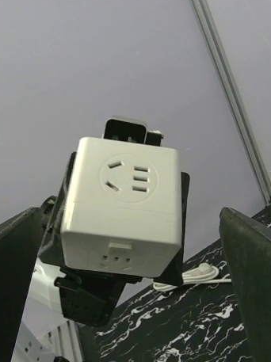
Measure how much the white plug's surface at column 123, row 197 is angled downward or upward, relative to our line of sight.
Up by 29°

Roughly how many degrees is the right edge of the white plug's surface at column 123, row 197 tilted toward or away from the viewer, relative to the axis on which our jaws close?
Away by 7°

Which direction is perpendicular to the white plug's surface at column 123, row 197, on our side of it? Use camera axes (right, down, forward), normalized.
x=0.12, y=-0.53, z=-0.84

